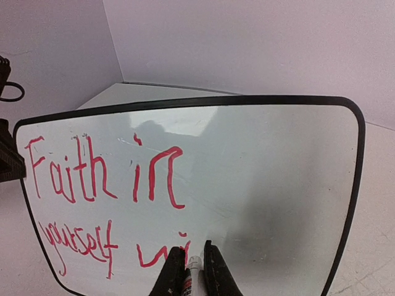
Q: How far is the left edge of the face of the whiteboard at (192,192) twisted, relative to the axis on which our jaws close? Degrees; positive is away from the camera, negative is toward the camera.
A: 11
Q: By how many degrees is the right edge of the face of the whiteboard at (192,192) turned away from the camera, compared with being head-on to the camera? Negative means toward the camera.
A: -12
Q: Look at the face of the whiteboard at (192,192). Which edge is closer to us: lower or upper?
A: the upper edge
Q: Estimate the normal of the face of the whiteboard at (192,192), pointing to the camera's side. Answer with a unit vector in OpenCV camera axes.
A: (-0.17, 0.18, -0.97)
